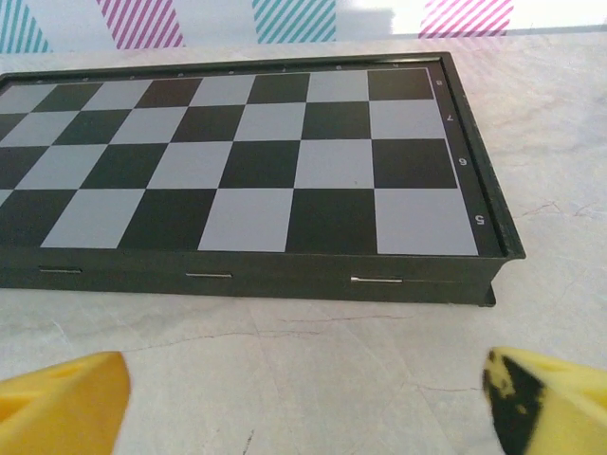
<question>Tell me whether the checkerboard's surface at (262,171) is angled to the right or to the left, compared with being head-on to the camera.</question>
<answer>To the left</answer>
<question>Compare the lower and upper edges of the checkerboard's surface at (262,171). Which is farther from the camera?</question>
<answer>The upper edge</answer>
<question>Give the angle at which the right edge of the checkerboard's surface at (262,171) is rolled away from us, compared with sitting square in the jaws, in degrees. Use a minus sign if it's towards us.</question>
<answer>-4</answer>
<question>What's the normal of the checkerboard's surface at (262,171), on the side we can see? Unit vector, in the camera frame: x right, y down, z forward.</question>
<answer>(-0.08, -0.64, -0.76)</answer>
